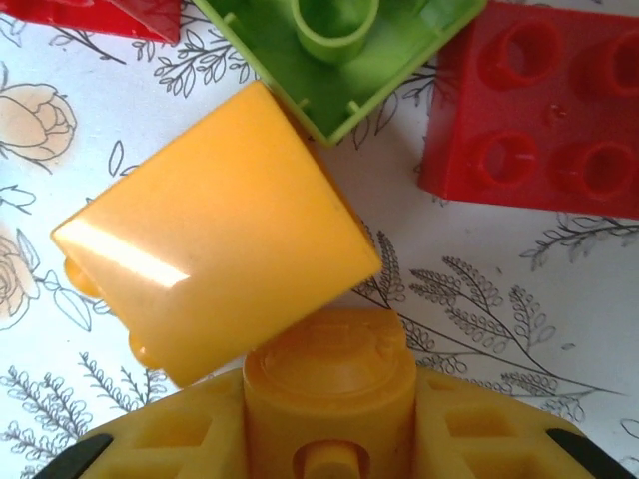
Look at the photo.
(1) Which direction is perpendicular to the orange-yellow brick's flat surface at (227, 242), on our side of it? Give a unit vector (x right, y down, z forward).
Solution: x=0.00, y=0.22, z=-0.98
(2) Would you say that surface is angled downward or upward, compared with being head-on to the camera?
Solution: down
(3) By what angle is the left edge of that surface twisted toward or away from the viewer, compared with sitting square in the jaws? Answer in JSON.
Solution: {"direction": "none", "degrees": 0}
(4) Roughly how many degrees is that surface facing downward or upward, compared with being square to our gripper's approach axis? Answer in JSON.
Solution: {"direction": "up", "degrees": 13}
